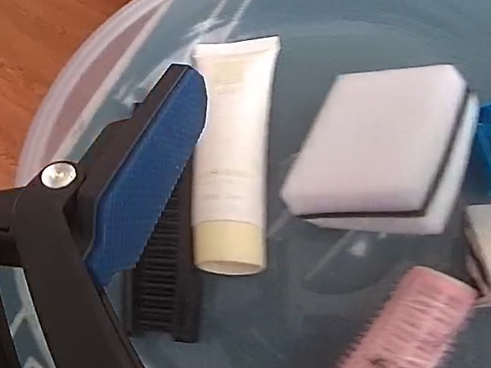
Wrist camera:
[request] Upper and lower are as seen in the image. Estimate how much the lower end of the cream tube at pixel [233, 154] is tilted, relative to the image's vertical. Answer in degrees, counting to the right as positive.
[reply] -3
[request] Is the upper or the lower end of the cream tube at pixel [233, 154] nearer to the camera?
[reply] The lower end.
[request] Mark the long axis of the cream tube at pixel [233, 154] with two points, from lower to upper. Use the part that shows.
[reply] [229, 275] and [243, 33]
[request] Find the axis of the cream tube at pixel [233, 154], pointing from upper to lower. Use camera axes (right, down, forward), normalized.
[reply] x=-0.05, y=0.91, z=-0.41
